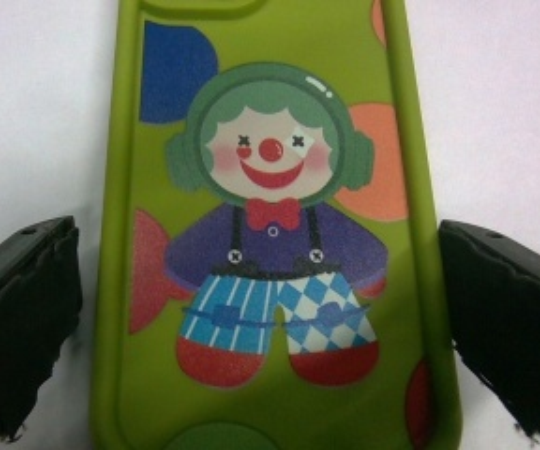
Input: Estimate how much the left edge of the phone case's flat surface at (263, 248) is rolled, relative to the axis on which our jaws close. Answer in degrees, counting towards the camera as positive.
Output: 0
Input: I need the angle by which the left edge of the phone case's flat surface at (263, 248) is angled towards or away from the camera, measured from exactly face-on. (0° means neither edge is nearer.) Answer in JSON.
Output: {"direction": "towards", "degrees": 7}
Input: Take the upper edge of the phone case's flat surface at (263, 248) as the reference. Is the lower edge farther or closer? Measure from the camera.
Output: closer
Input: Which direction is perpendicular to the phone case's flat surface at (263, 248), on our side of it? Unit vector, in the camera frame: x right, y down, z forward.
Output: (0.13, -0.24, -0.96)
